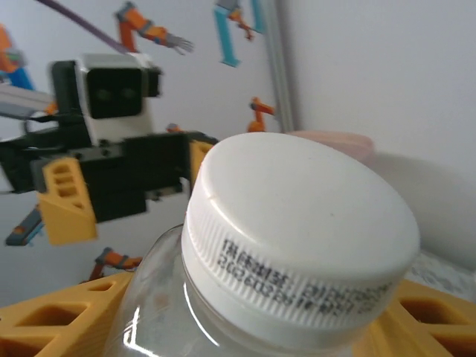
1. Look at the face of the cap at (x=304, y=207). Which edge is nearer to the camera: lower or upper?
lower
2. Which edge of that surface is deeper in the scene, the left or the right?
right
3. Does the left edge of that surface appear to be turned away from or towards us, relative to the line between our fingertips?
towards
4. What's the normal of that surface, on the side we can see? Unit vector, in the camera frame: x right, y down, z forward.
(0.17, -0.77, -0.62)
